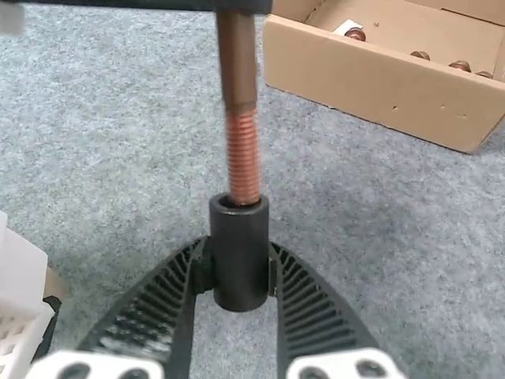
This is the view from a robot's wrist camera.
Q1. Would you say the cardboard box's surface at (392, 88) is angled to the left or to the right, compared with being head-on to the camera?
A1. left

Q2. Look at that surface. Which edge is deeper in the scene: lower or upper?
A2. lower

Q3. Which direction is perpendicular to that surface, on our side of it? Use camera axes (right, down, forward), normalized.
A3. x=-0.48, y=0.75, z=-0.44

